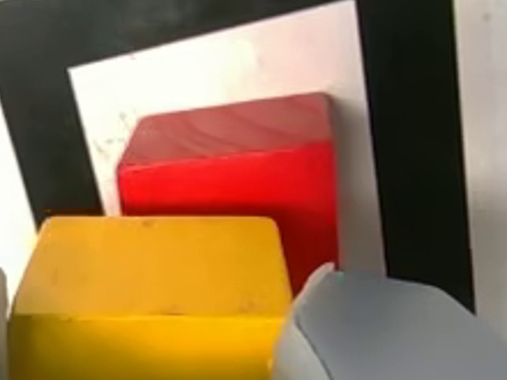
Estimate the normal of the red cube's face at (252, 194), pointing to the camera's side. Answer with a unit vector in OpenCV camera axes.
[0.00, 0.25, -0.97]
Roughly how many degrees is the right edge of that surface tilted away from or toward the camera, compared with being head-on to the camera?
0 degrees
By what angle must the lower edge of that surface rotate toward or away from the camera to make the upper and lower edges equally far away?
turn it toward the camera by 15 degrees
